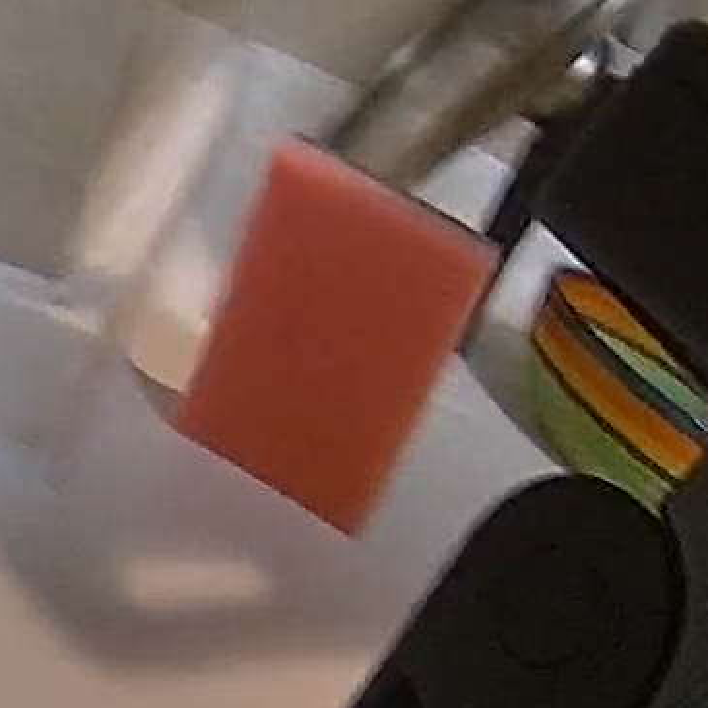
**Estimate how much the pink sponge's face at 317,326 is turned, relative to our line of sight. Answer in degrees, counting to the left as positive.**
11

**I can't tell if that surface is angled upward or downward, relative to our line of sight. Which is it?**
Down

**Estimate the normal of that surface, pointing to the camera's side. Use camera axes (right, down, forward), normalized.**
x=-0.17, y=0.36, z=-0.92

